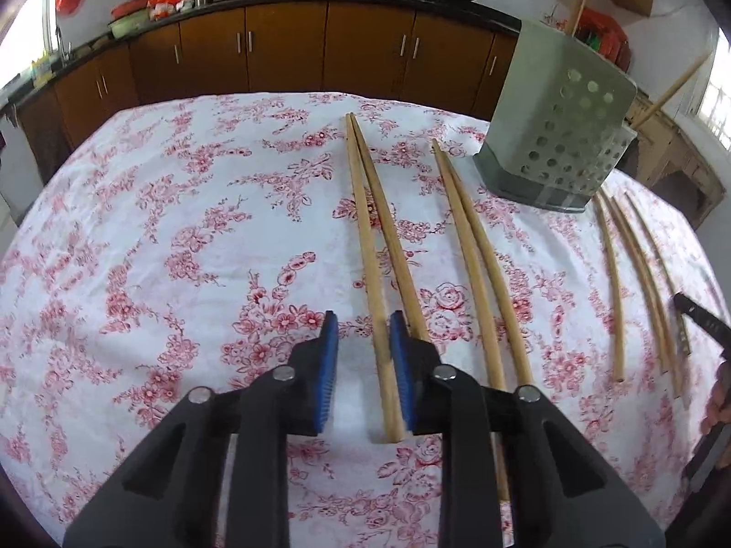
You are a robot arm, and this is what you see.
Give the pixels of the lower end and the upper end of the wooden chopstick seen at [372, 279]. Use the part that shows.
[396, 442] and [347, 115]

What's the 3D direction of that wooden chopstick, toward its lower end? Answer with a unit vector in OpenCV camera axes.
(0.11, 0.84, -0.53)

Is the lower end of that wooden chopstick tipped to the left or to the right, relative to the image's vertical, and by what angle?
8° right.

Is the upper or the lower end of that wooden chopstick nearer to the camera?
Lower.

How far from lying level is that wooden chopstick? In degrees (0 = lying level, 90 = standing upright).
0°.

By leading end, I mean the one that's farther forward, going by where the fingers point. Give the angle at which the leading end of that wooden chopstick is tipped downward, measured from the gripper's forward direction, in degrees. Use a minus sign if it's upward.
-38

